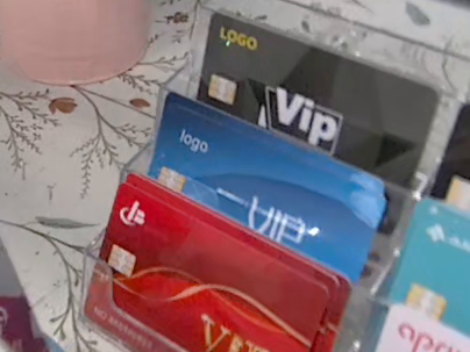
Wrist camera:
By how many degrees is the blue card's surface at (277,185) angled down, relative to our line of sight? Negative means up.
2
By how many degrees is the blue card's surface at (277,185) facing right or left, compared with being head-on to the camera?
21° left.
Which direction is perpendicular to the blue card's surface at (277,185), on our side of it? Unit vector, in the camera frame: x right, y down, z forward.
[-0.40, 0.03, -0.92]
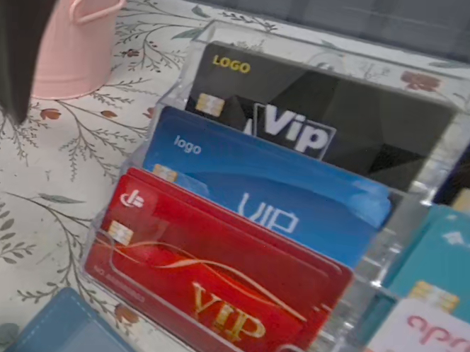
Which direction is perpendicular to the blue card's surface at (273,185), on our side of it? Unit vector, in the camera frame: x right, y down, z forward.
[-0.22, 0.05, -0.98]
